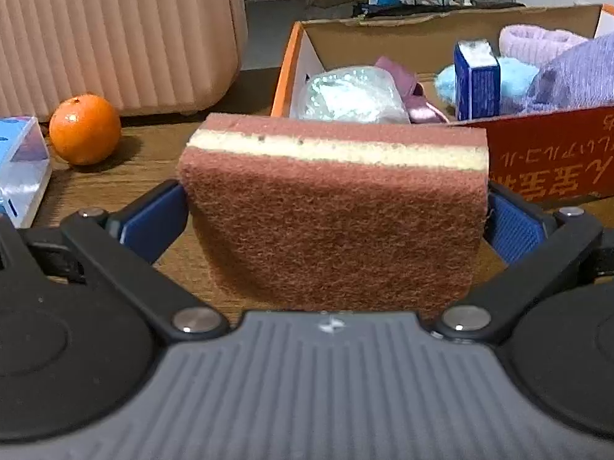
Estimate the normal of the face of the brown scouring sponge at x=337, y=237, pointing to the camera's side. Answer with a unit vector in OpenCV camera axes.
(-0.24, 0.64, -0.73)
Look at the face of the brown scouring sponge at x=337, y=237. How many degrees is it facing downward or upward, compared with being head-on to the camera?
42 degrees down.
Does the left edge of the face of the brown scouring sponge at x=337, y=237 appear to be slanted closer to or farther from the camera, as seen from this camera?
Farther.
